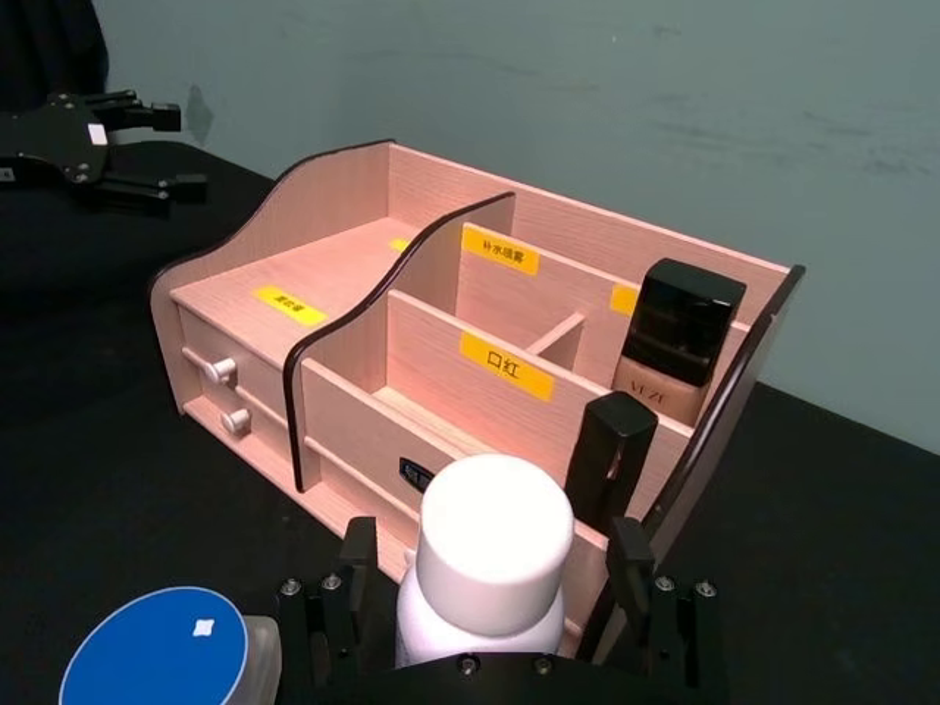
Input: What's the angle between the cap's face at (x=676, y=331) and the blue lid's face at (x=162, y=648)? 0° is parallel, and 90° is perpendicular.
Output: 88°
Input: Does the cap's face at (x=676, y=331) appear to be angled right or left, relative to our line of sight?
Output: Left
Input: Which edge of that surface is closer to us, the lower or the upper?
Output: The upper edge
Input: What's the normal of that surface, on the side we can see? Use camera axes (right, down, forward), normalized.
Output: (-0.56, 0.43, -0.71)
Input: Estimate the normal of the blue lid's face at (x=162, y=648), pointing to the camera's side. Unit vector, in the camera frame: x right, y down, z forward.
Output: (0.03, -0.82, -0.57)
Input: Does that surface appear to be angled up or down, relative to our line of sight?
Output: Up
